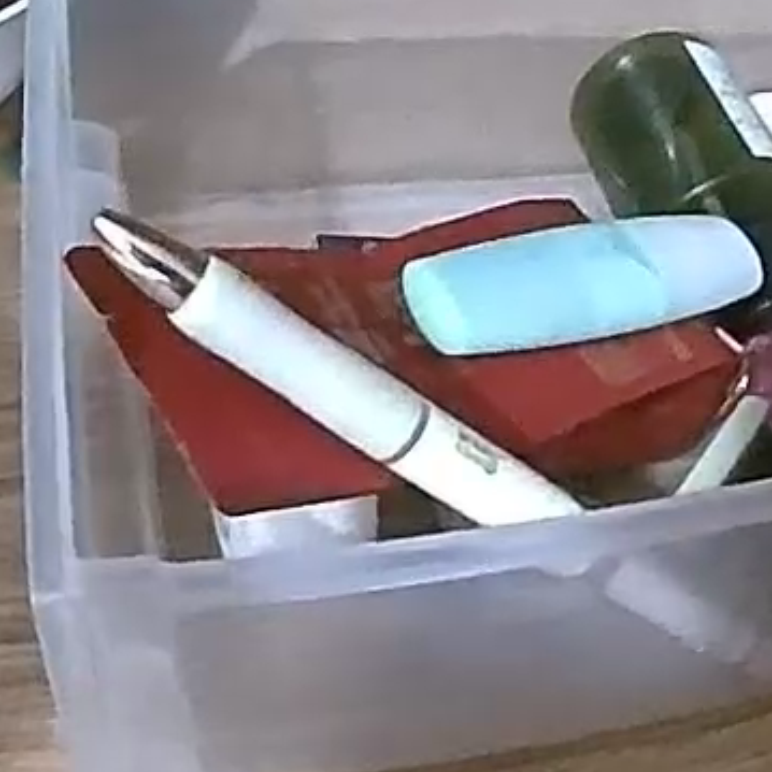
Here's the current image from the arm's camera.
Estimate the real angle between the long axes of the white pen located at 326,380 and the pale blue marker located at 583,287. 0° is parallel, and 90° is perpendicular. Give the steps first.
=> Ends: left 95,217; right 562,536
Axis, right to left (right, down, forward): x=-0.77, y=-0.53, z=-0.34
Other ends: right 761,257; left 404,316
Other axis, left to right: x=0.90, y=-0.16, z=0.40
Result: 41°
